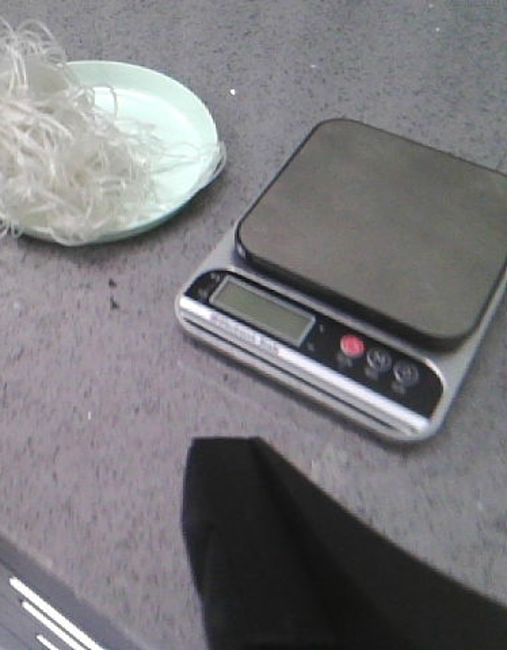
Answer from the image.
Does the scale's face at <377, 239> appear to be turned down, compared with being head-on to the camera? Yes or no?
No.
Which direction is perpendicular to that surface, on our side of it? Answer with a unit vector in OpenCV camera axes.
(0.17, -0.56, -0.81)
